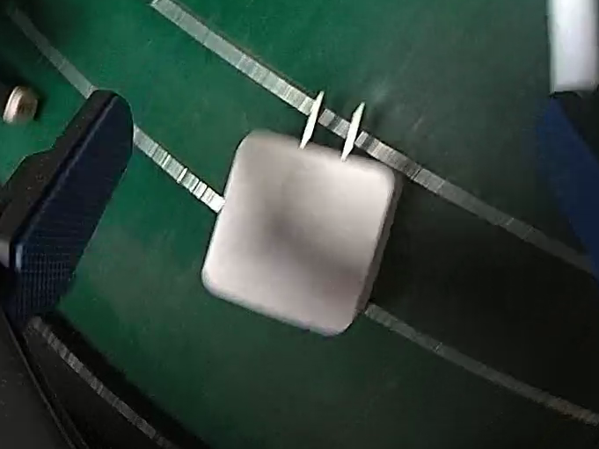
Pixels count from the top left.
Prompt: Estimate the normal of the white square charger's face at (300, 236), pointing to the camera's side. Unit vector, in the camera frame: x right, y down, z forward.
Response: [-0.28, 0.10, -0.95]

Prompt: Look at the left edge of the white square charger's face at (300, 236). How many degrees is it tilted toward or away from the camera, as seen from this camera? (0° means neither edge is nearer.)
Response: away from the camera by 16 deg

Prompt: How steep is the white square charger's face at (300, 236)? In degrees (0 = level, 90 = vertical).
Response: 1 deg

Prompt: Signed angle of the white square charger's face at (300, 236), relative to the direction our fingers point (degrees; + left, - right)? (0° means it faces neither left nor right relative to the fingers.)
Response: 16

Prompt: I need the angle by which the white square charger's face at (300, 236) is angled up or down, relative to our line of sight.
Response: down by 7 deg

